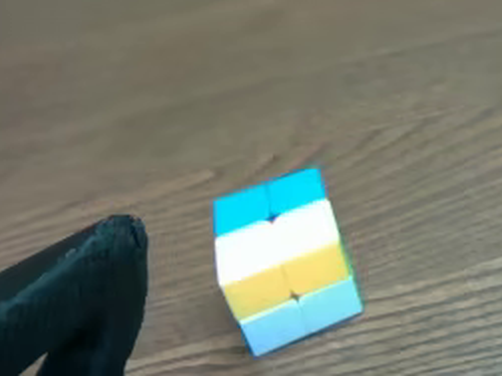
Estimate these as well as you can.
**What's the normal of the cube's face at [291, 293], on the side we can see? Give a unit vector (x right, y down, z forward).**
x=0.09, y=0.64, z=-0.76

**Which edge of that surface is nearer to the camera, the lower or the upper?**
upper

